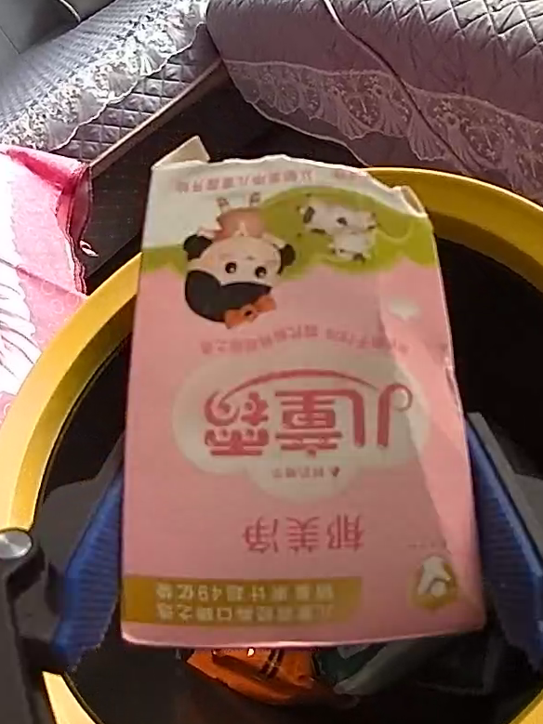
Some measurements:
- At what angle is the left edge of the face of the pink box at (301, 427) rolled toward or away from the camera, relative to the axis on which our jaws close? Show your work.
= Normal (right, down, forward): [-0.02, -0.29, -0.96]
Line between the fingertips: [1.00, 0.01, -0.05]
Result: 1° toward the camera
